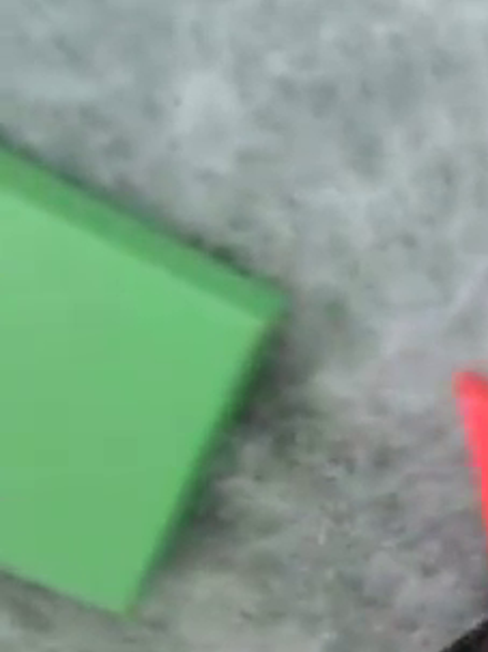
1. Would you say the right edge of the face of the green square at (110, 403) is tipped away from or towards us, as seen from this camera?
towards
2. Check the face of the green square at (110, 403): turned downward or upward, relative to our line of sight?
down
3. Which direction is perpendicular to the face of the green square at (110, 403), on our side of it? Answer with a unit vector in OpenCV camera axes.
(-0.27, 0.30, -0.92)
